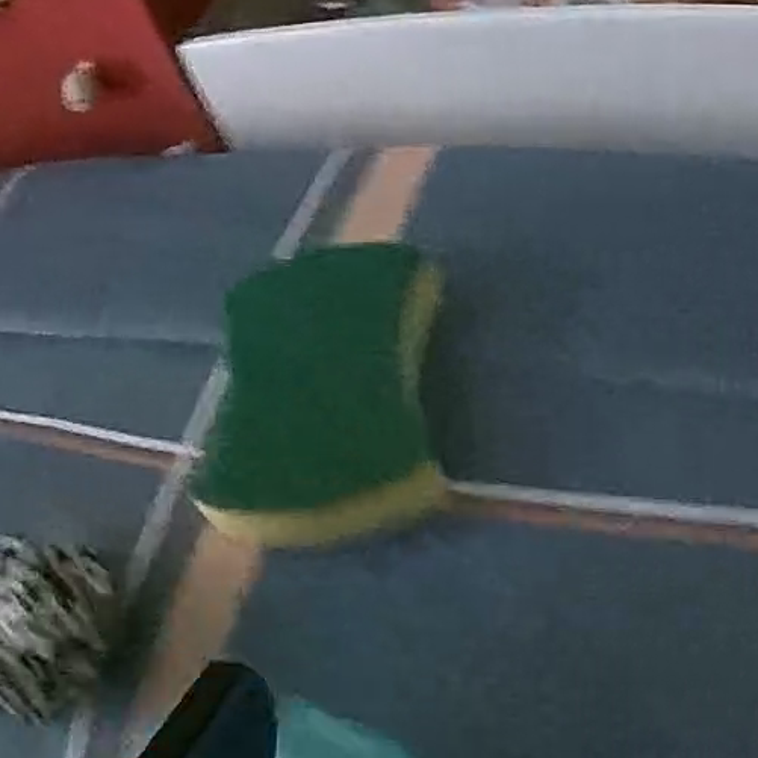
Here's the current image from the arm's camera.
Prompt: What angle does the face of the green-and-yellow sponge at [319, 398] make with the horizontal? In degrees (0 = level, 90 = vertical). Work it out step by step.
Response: Normal (right, down, forward): [-0.31, -0.53, -0.79]
Up: [-0.31, -0.57, -0.76]
Result: 3°

